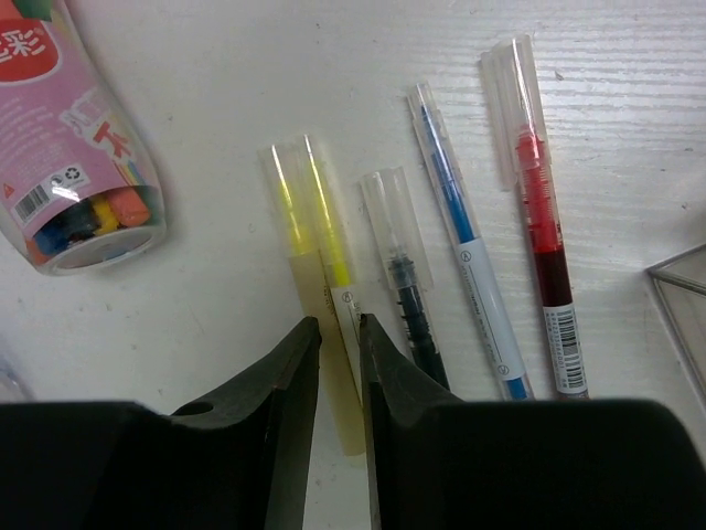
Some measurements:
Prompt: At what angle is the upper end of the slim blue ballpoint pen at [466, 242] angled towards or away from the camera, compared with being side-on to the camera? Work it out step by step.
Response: Ends: upper [413, 86]; lower [519, 401]
Axis, lower to upper (right, down, forward): [-0.33, -0.94, -0.04]
Result: 5 degrees towards the camera

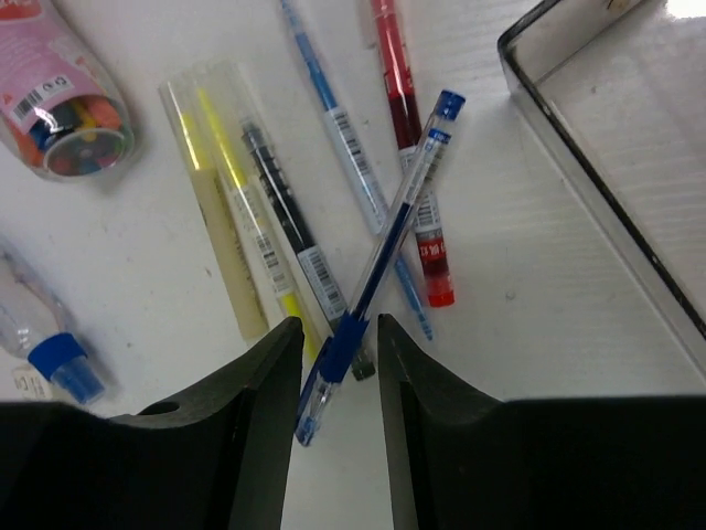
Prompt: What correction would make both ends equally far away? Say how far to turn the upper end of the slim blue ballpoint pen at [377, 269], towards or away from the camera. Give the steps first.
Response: Ends: upper [457, 94]; lower [297, 442]
Axis, lower to upper (right, down, forward): [0.38, -0.88, -0.29]
Result: Turn it 19 degrees away from the camera

